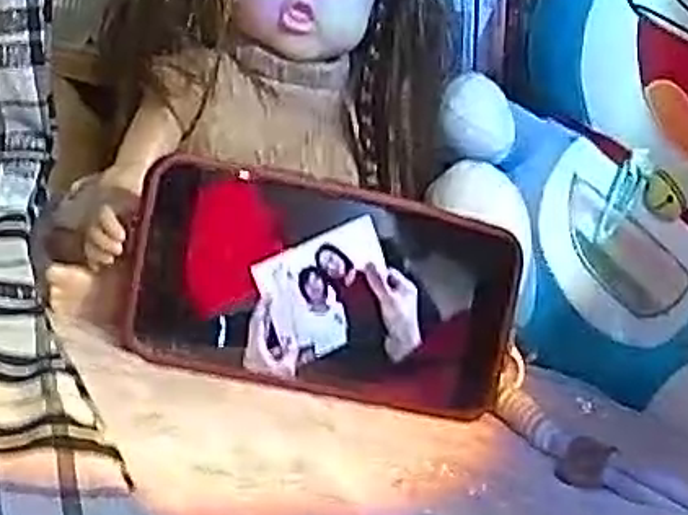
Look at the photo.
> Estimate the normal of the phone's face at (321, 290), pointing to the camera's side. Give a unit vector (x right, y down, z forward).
(0.36, 0.11, -0.93)
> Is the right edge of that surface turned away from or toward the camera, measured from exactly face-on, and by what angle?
20 deg away
